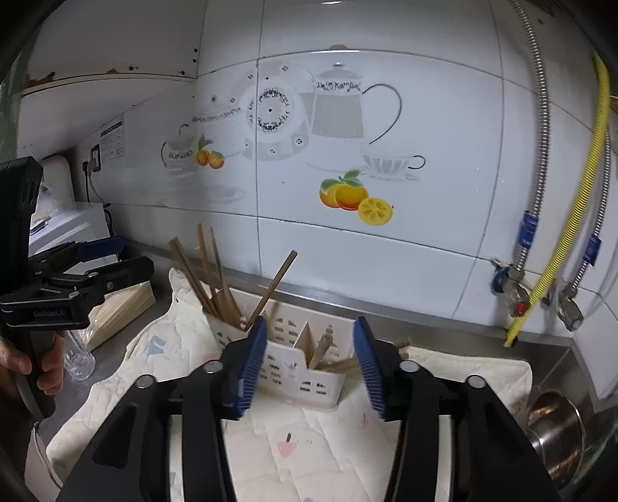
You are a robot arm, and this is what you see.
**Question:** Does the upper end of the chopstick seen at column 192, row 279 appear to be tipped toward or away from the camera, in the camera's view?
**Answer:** Toward the camera.

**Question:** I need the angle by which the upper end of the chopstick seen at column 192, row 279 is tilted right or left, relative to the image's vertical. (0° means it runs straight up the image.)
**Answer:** Left by 28 degrees.

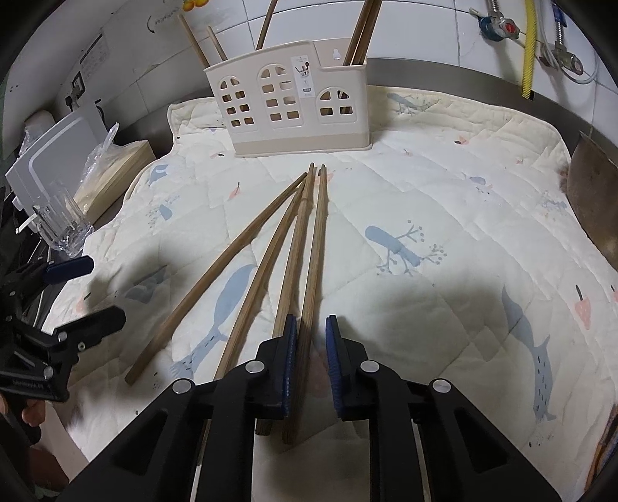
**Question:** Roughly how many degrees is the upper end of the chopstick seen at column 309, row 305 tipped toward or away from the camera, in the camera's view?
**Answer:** Away from the camera by 41 degrees.

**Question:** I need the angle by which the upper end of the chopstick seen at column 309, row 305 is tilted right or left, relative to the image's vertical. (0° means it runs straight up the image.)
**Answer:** Right by 8 degrees.

